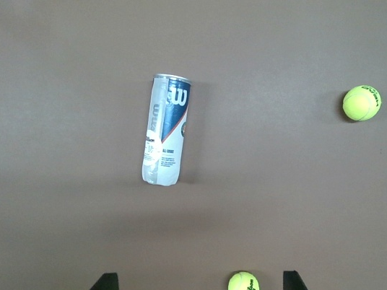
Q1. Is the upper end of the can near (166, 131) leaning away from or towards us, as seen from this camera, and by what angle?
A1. Towards by 5°.

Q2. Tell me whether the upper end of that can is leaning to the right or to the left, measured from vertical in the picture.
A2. Right.

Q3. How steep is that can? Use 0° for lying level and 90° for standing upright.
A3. 2°.

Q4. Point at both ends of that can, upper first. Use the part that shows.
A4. (174, 75) and (158, 184)

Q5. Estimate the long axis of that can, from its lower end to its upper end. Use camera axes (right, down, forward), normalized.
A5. x=0.17, y=-0.98, z=-0.11

